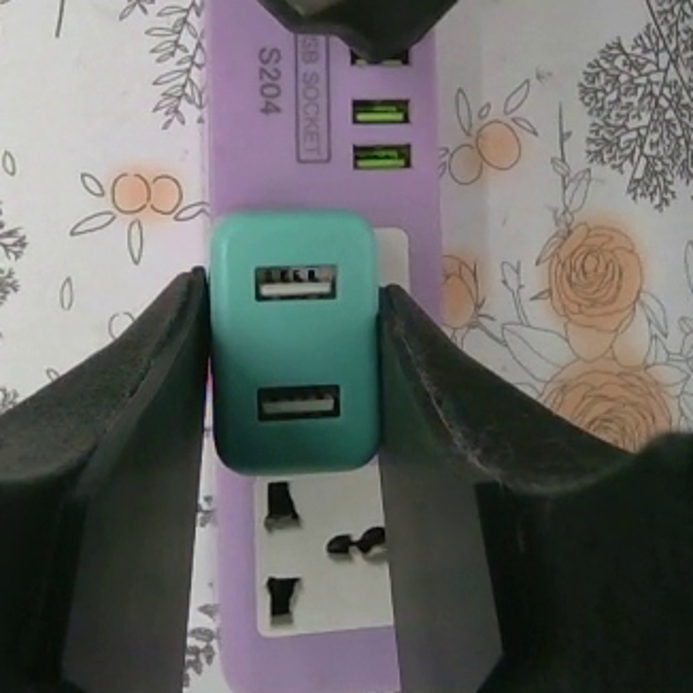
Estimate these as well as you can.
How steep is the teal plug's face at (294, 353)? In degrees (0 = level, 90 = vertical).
6 degrees.

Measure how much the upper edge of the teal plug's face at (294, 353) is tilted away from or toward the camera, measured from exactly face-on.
Toward the camera by 5 degrees.

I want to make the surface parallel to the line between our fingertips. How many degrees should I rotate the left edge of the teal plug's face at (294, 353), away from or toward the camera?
Turn it away from the camera by 6 degrees.

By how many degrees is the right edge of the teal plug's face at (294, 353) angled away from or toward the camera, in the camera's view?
Away from the camera by 5 degrees.

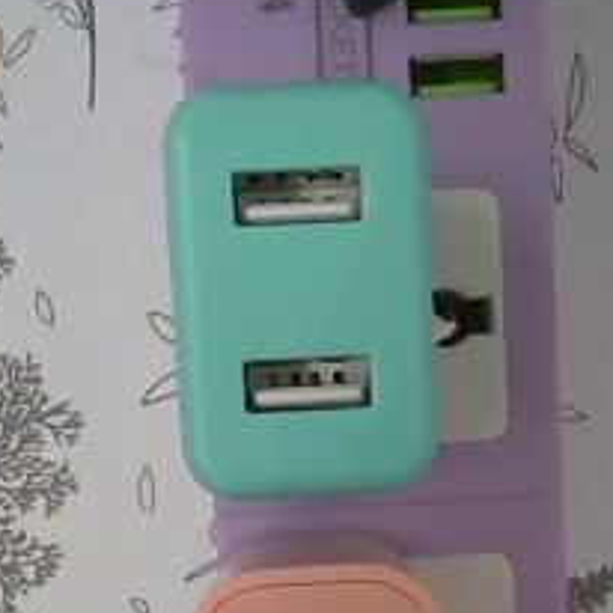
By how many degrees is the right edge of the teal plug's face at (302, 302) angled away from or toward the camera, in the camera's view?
Away from the camera by 1 degree.

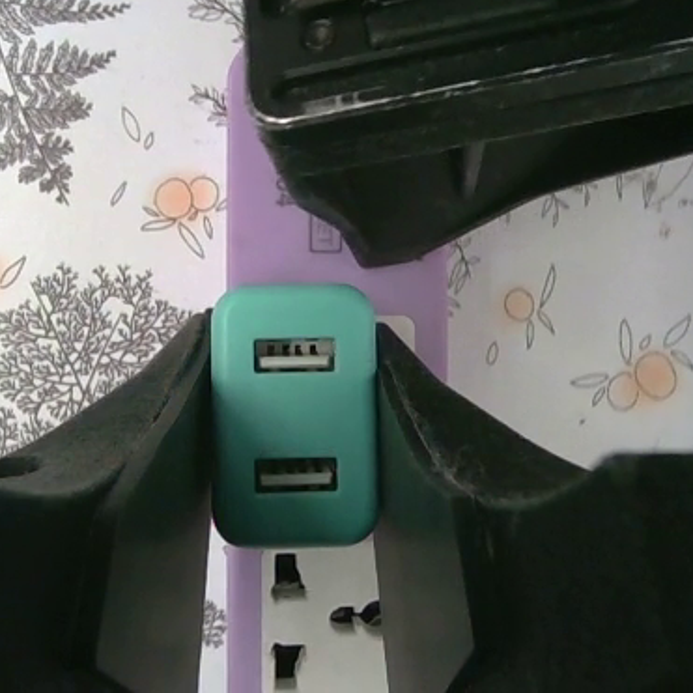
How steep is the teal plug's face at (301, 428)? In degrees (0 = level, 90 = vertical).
11 degrees.

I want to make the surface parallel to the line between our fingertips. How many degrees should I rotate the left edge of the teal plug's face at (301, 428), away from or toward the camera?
Turn it toward the camera by 2 degrees.

